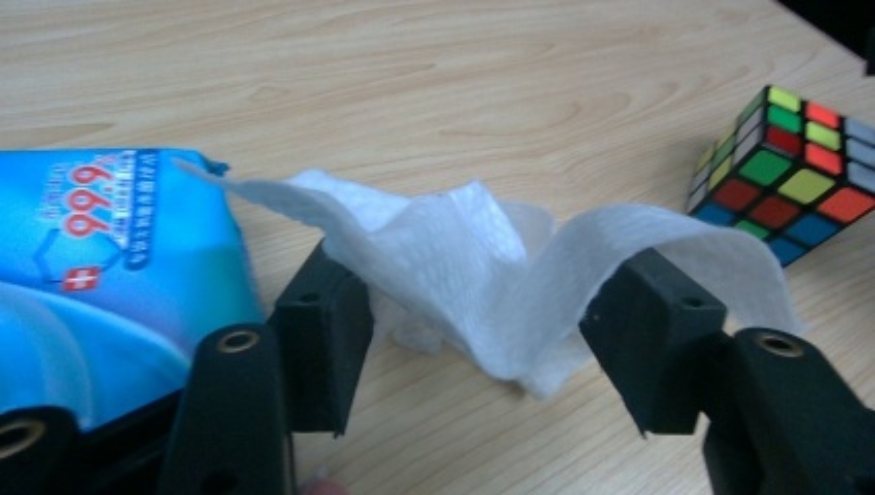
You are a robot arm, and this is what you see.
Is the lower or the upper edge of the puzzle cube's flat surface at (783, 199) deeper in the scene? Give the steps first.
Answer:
Normal (right, down, forward): [-0.49, 0.62, -0.61]
Result: the lower edge
